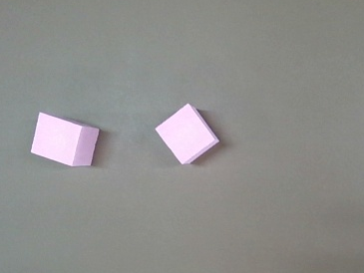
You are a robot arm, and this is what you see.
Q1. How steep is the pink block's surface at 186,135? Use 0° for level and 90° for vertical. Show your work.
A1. Normal (right, down, forward): x=-0.20, y=-0.05, z=-0.98
Up: x=-0.20, y=-0.05, z=-0.98
Result: 0 degrees

